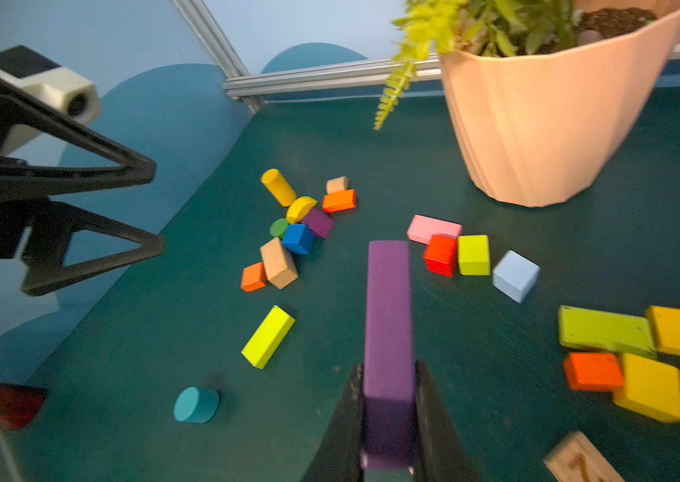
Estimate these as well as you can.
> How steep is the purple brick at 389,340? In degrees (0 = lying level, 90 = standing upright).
11 degrees
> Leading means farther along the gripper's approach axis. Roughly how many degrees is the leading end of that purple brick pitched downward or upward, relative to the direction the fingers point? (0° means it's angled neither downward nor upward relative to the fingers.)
up by 37 degrees
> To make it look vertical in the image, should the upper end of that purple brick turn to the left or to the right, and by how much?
0 degrees
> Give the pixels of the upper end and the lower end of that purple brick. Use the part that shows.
389,240 and 391,469
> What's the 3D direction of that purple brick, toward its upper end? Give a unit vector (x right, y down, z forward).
[0.07, -0.91, 0.40]
